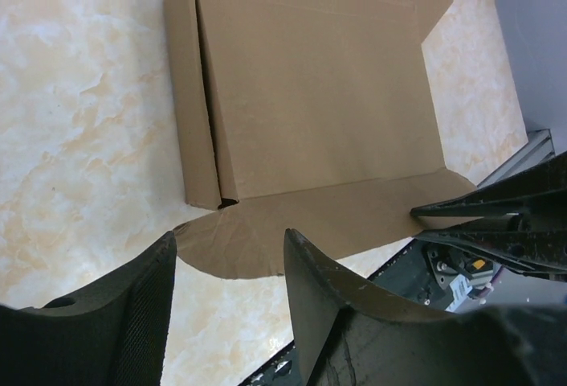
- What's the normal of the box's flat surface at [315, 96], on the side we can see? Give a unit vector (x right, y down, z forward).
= x=0.57, y=-0.11, z=-0.82
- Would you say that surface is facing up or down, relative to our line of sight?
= Up.
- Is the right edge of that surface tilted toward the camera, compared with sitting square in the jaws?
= No.
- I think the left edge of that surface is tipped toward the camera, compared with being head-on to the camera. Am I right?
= Yes.
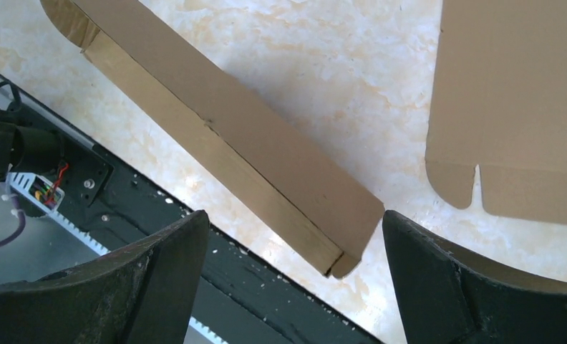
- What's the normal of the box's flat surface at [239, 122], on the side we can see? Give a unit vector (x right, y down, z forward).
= x=0.47, y=-0.66, z=-0.59
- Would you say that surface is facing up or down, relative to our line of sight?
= Up.
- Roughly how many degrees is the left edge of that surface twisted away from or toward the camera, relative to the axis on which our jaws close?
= Toward the camera by 30°.
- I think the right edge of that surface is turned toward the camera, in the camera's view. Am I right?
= No.
